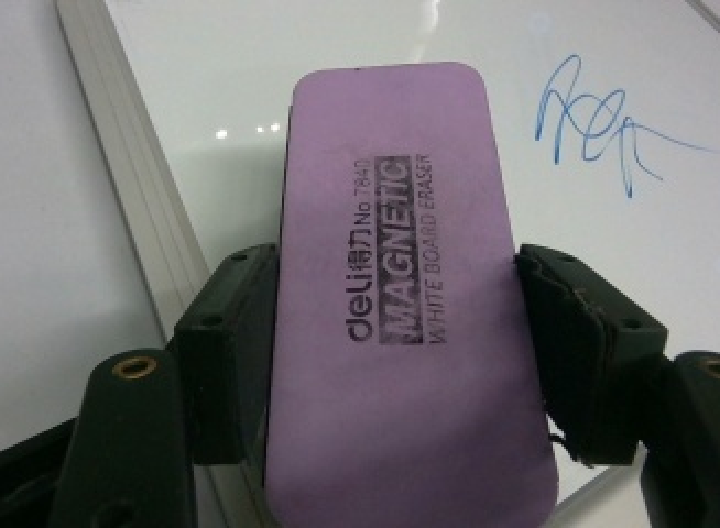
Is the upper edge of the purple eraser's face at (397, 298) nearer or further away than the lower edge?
further away
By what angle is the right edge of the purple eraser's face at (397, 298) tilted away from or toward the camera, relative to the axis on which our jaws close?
toward by 1°
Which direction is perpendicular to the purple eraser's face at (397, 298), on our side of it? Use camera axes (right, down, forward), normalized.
[0.00, -0.47, -0.88]
